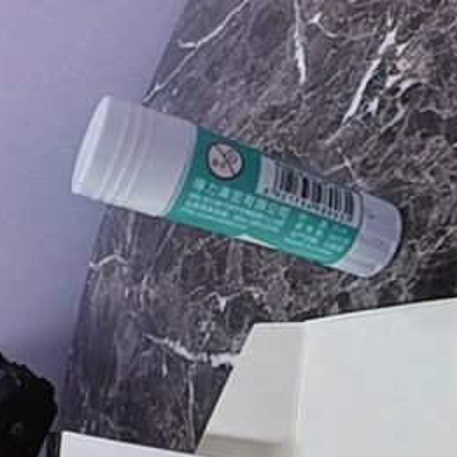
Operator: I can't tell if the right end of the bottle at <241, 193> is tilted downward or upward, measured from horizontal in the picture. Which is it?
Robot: downward
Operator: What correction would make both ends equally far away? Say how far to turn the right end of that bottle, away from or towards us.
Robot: turn it 24° towards us
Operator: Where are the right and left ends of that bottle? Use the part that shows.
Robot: <396, 251> and <82, 141>
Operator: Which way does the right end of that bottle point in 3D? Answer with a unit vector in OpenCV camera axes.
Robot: [0.88, 0.29, 0.38]
